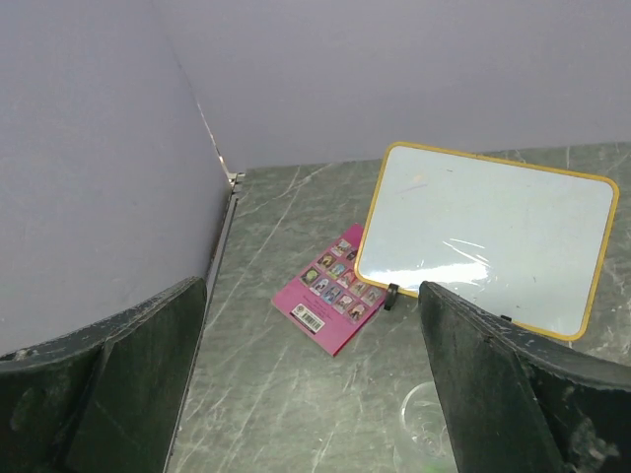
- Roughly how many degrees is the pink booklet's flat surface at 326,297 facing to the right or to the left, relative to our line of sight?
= 7 degrees left
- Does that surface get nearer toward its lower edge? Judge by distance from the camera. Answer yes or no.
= yes
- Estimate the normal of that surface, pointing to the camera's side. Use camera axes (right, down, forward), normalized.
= [-0.14, -0.62, -0.77]
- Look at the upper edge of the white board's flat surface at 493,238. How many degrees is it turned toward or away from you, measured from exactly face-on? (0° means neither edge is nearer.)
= 7 degrees away
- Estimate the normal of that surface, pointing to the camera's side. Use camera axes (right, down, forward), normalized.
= [-0.28, -0.13, -0.95]
